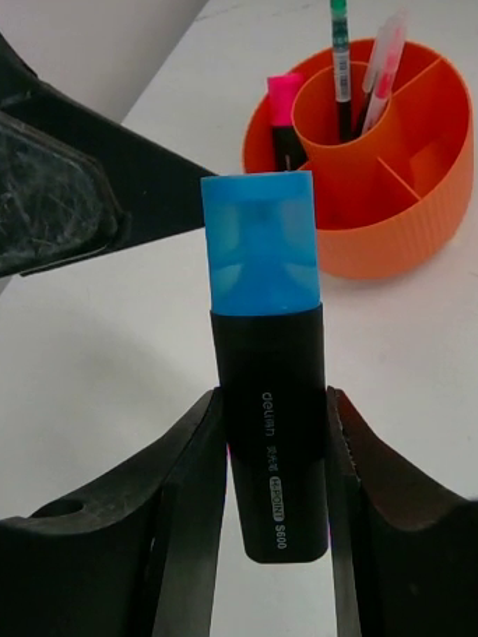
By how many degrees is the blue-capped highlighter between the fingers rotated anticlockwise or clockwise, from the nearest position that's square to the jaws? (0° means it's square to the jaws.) 2 degrees anticlockwise
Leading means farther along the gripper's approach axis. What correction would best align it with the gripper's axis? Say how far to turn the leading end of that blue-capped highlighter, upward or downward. Turn it 57 degrees down
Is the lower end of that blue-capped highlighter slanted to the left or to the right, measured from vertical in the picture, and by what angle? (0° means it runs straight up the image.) 3 degrees right
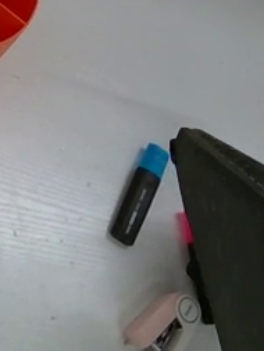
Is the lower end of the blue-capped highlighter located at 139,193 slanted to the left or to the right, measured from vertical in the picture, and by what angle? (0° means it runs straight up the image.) 24 degrees left
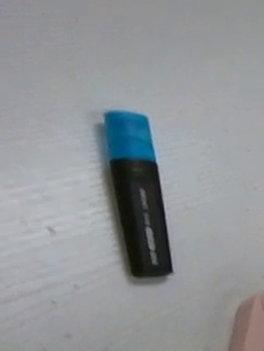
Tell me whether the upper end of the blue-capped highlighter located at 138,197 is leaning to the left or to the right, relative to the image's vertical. Left
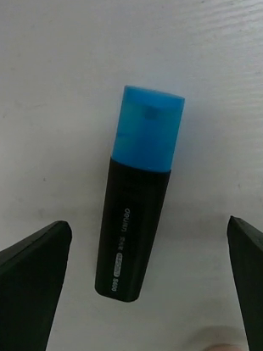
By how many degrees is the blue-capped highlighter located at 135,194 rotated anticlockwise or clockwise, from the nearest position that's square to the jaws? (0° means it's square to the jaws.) 13 degrees clockwise
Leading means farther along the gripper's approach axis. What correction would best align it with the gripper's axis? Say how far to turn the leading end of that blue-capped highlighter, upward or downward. Turn it 61 degrees down
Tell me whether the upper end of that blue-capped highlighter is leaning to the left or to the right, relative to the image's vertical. Right
